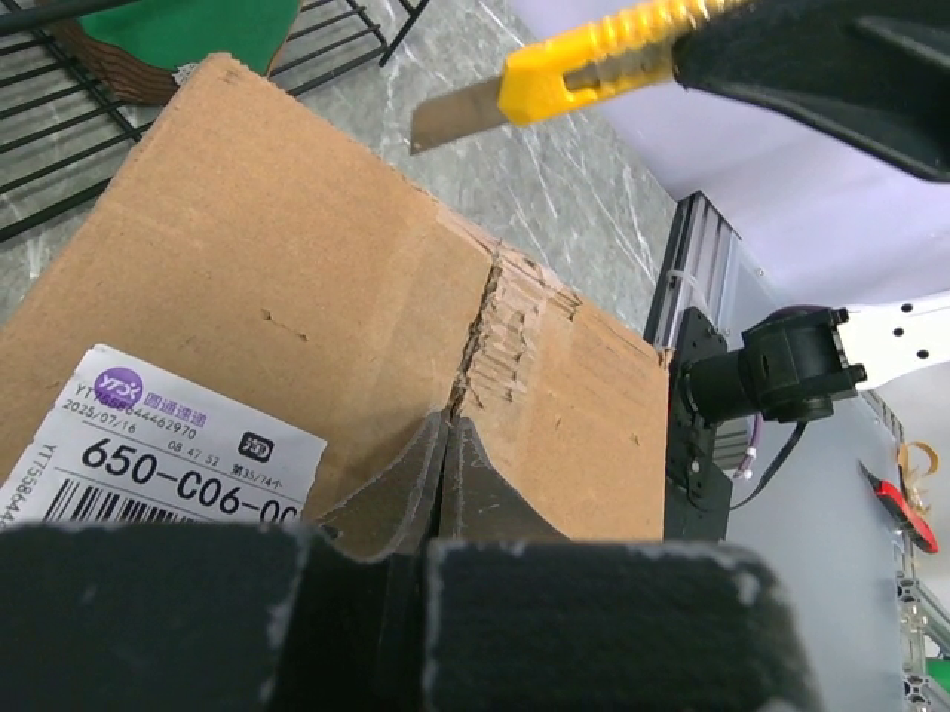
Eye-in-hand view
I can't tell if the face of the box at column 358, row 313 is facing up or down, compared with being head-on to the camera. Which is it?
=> up
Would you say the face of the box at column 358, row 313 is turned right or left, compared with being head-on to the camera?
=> right
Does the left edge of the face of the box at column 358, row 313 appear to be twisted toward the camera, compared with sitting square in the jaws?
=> yep
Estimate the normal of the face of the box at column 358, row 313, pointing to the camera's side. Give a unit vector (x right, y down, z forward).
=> [0.58, -0.28, -0.77]
